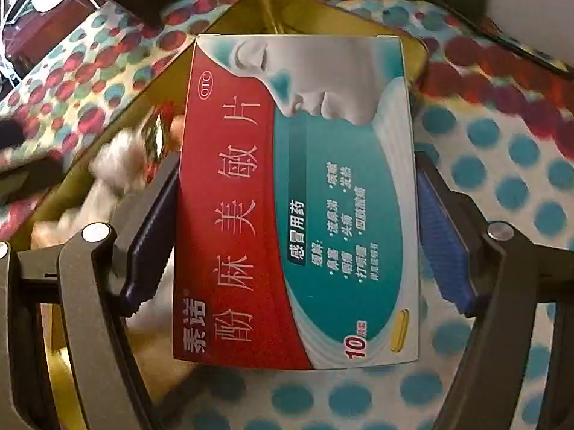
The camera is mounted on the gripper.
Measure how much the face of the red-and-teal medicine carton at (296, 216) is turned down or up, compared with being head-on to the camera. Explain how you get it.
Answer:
Normal (right, down, forward): (-0.01, -0.11, -0.99)
Result: up by 6 deg
